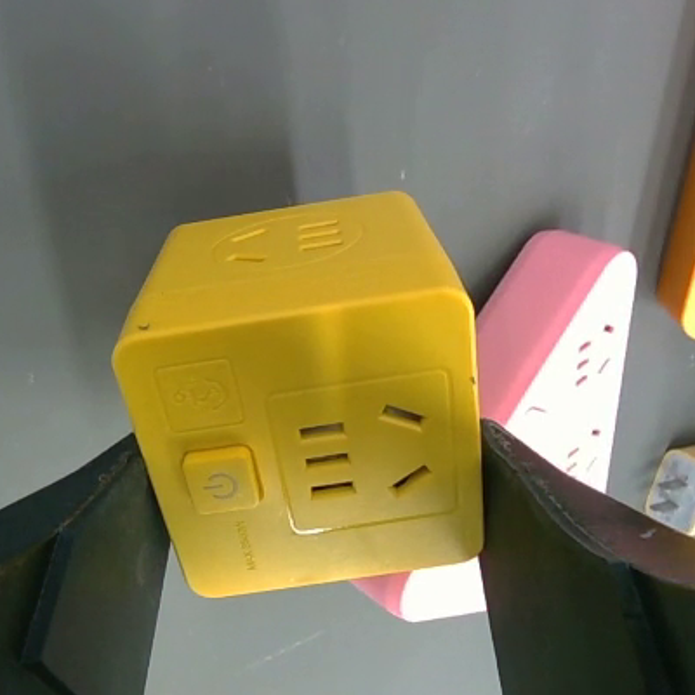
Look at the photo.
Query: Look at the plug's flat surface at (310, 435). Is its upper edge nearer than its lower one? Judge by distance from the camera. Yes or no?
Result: yes
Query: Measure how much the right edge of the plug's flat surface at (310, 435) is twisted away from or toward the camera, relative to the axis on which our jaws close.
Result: away from the camera by 4 degrees
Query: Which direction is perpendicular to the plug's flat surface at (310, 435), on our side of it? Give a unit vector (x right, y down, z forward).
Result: [0.10, 0.41, -0.91]
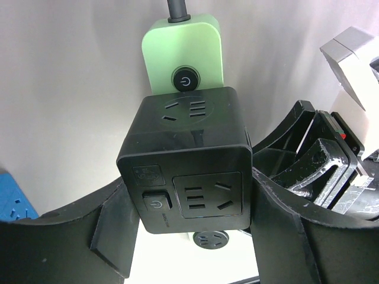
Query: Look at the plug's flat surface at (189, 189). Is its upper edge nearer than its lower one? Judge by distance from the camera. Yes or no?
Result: yes
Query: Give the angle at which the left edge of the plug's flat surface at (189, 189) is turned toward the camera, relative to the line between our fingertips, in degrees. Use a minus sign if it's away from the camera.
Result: 1
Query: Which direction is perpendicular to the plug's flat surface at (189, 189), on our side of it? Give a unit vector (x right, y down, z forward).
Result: [0.00, 0.57, -0.82]
